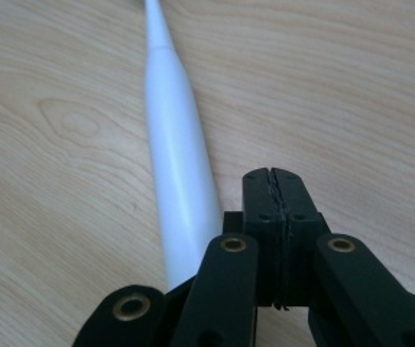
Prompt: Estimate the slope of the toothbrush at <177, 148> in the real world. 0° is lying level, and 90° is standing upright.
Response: 1 deg

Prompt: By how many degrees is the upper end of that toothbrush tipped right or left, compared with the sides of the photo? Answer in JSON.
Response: {"direction": "left", "degrees": 9}

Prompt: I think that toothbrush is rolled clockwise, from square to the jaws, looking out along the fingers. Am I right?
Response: nope

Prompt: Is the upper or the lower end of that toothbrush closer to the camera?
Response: the lower end

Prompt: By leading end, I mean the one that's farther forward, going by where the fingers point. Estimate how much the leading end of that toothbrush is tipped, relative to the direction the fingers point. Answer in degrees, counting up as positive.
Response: 48

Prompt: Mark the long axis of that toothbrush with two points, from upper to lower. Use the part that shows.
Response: <153, 0> and <200, 284>

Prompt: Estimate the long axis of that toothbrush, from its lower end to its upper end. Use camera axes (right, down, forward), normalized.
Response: (-0.18, -0.89, 0.42)

